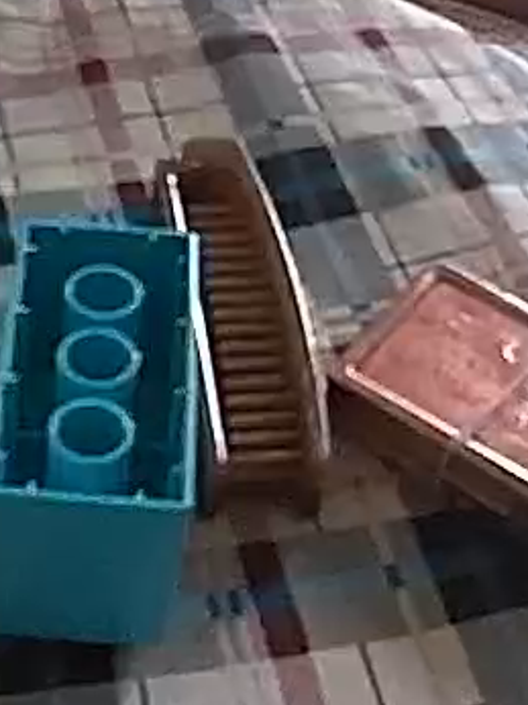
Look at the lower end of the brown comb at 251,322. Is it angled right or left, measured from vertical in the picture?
Right.
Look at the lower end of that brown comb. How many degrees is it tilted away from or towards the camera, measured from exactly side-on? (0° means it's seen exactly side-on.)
Towards the camera by 47 deg.
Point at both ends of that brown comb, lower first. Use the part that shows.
284,509 and 213,136
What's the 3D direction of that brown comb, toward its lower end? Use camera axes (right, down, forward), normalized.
[0.13, 0.70, -0.70]
